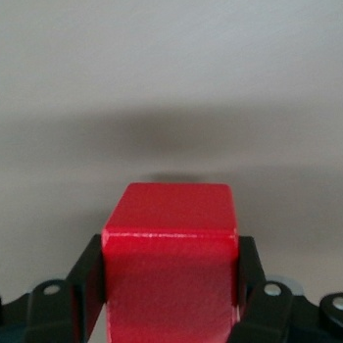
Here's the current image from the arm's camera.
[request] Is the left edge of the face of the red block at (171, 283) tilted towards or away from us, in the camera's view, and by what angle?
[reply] Away by 6°
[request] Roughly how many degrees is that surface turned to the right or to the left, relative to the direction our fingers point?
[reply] Left by 1°
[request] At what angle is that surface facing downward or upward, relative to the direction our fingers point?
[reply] Down by 4°
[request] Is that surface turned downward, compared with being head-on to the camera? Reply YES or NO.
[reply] YES
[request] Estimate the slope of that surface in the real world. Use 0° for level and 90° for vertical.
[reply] 2°
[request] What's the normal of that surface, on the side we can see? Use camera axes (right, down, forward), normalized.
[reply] [-0.09, 0.31, -0.95]
